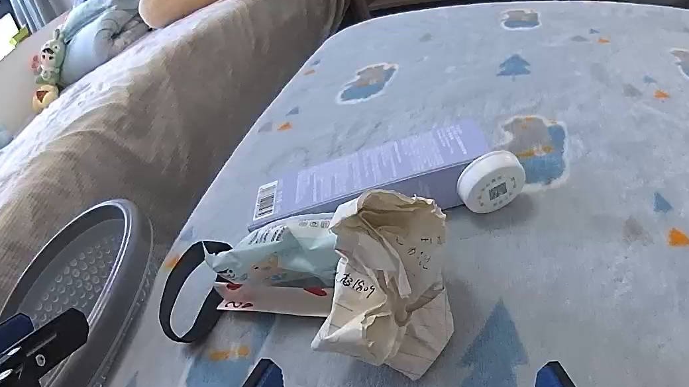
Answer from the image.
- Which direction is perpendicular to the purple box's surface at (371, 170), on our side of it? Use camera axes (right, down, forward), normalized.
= [-0.33, -0.73, -0.60]
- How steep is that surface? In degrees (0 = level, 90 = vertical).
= 0 deg
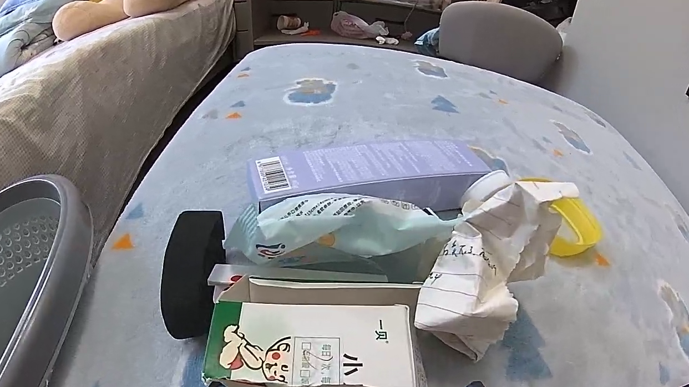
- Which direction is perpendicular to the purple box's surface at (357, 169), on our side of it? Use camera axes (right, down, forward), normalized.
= [0.08, -0.79, -0.61]
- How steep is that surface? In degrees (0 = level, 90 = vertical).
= 0 deg
